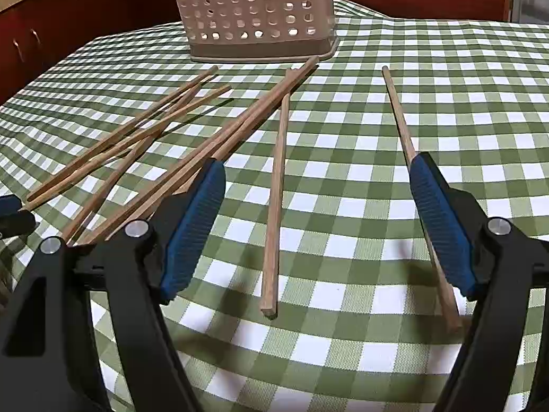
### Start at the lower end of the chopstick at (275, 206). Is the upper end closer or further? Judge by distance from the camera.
further

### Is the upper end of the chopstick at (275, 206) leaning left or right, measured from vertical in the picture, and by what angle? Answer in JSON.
{"direction": "right", "degrees": 5}

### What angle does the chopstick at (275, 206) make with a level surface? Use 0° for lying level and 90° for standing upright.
2°

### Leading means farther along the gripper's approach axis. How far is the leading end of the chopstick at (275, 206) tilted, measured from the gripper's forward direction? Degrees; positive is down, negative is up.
-13

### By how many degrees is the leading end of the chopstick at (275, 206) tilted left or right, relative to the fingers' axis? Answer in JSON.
{"direction": "left", "degrees": 1}

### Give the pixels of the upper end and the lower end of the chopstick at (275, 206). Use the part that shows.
(286, 93) and (266, 318)

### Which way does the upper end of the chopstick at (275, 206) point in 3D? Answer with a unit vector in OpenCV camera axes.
(0.07, -0.76, 0.65)

